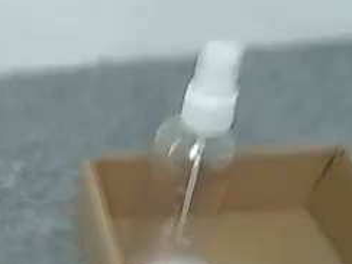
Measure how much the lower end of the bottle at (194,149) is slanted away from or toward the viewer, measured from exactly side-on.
Away by 40°.
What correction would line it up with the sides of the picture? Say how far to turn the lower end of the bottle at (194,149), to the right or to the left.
Turn it right by 16°.
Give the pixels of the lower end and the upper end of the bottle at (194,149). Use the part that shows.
(164,252) and (225,41)
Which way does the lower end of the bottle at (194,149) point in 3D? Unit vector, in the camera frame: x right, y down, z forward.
[-0.18, 0.77, 0.61]
